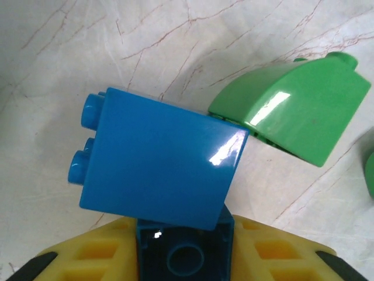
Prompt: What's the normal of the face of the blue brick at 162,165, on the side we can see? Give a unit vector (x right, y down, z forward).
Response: (0.20, 0.23, -0.95)

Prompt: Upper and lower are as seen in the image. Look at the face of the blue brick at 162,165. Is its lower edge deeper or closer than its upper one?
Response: deeper

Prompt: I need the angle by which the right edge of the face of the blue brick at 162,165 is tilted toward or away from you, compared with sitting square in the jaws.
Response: away by 10 deg

